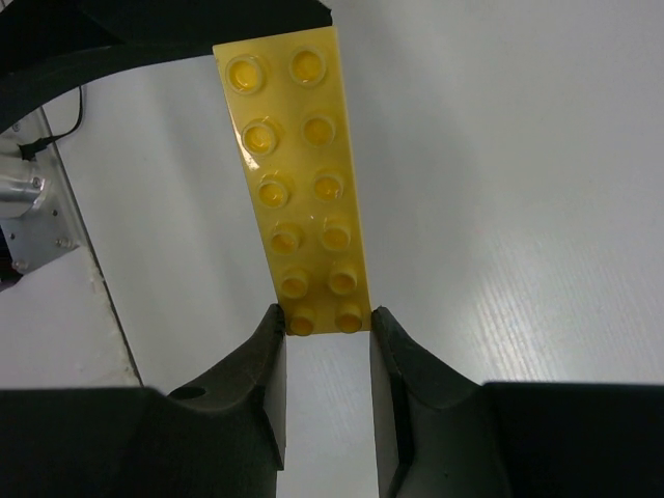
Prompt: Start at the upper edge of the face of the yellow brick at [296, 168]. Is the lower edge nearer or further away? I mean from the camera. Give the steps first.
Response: Normal (right, down, forward): [-0.02, 0.45, -0.89]
Result: further away

